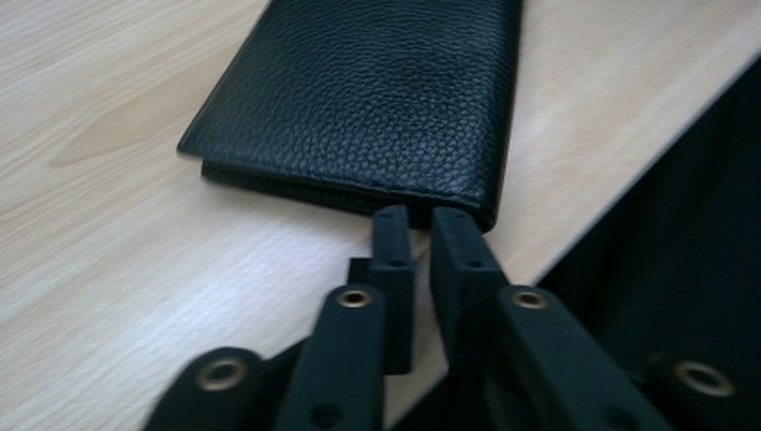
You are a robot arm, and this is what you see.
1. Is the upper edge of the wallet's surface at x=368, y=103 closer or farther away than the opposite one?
farther away
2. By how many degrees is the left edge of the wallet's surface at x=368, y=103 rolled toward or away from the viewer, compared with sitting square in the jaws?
away by 3 degrees
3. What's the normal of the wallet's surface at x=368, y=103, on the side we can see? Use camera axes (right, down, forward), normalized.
(-0.06, -0.46, -0.88)
